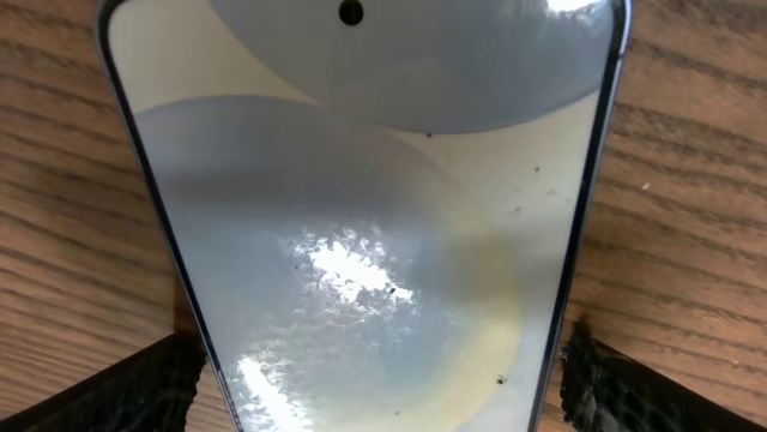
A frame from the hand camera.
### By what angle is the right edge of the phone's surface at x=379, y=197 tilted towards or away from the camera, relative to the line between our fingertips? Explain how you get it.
Normal (right, down, forward): x=-0.02, y=0.46, z=-0.89
Line between the fingertips: x=1.00, y=0.01, z=0.00
Result: towards by 1°

